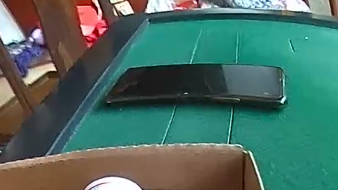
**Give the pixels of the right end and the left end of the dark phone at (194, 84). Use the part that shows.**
(286, 89) and (101, 90)

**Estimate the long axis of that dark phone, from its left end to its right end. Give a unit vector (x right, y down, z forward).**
(0.95, -0.10, -0.29)

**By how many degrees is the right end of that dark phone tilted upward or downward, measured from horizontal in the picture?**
up by 1°

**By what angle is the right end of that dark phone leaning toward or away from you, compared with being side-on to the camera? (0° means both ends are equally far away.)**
toward by 13°

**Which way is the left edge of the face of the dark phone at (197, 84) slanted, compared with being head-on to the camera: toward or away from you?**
away

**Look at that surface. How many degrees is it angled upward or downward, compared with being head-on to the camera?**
up by 64°

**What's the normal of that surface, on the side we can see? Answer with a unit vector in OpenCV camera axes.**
(-0.22, -0.86, -0.45)

